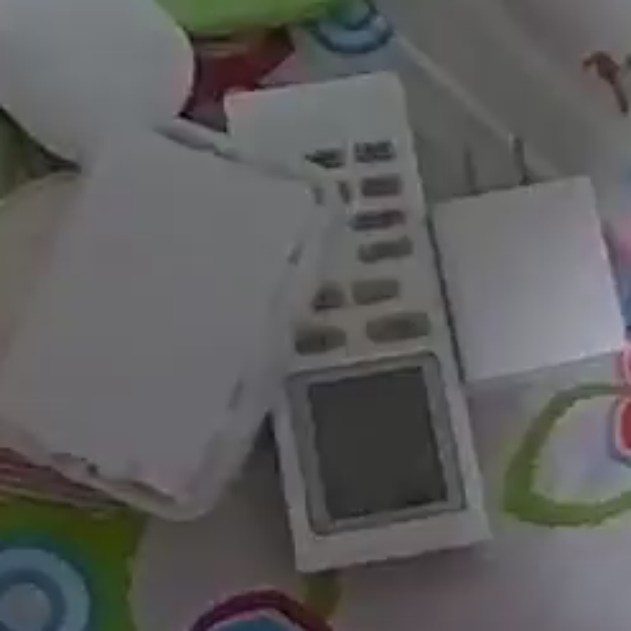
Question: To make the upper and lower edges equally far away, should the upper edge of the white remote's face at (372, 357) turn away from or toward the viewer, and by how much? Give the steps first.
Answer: Normal (right, down, forward): [0.01, -0.17, -0.99]
Result: turn it 8° toward the viewer

